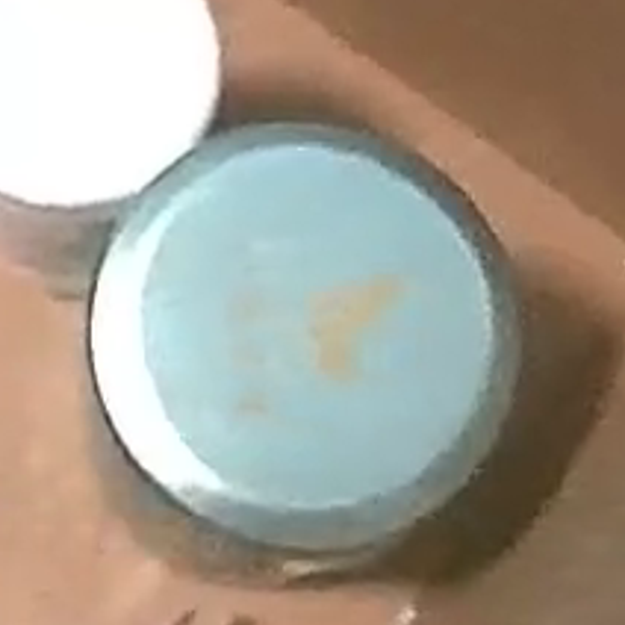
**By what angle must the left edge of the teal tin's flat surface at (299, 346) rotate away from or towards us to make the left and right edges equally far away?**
Turn it away from us by 5 degrees

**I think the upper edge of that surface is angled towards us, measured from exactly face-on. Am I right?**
No

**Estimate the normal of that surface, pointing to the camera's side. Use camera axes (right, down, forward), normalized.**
(0.09, -0.17, -0.98)

